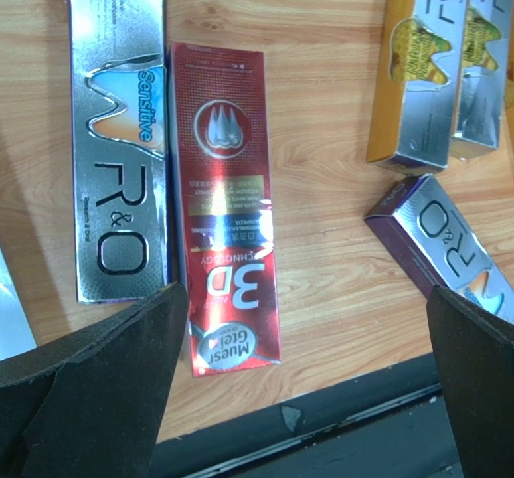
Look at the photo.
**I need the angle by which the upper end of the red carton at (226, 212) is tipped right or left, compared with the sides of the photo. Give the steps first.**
Ends: upper (214, 43); lower (237, 371)
Result: 4° left

